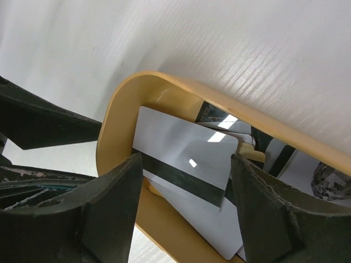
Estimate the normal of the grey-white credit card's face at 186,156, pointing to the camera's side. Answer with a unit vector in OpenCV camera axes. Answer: (-0.57, 0.07, -0.82)
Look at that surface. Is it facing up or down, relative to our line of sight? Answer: down
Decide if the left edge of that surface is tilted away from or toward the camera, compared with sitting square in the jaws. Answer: away
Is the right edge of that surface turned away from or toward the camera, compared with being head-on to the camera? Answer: toward
